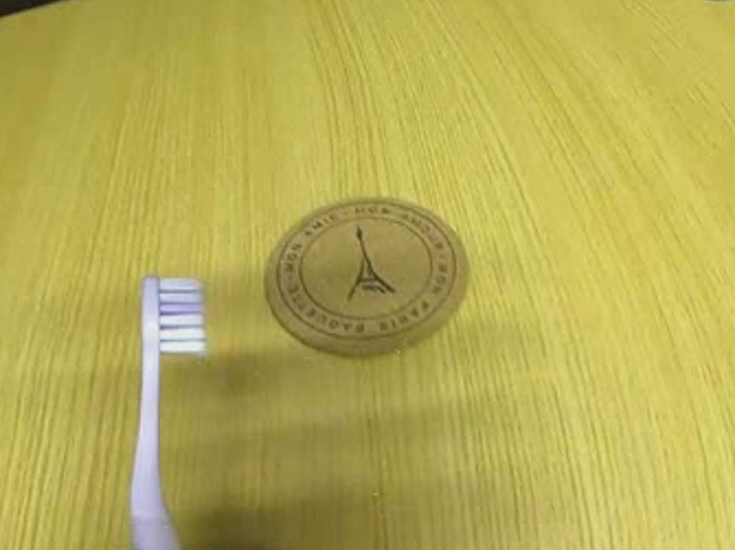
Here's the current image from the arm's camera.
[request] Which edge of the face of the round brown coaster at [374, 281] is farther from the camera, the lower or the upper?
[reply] upper
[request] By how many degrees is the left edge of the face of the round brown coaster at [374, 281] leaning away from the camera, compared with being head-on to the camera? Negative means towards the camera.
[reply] 5
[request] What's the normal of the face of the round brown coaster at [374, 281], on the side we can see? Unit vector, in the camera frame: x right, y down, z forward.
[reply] (-0.08, -0.57, -0.81)
